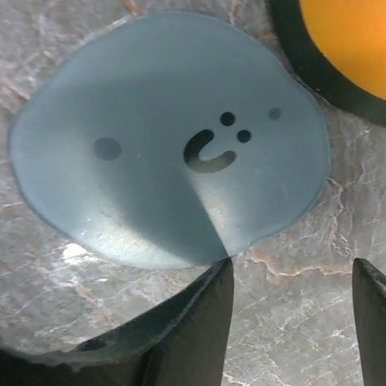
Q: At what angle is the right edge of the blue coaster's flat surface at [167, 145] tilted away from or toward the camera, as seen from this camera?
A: away from the camera by 3 deg
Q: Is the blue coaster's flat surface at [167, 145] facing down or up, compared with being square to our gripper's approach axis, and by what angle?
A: up by 9 deg
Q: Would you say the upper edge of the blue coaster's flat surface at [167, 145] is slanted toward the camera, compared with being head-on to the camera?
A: yep
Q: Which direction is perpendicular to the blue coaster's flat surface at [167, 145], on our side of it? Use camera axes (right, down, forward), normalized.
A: x=0.11, y=0.58, z=-0.81
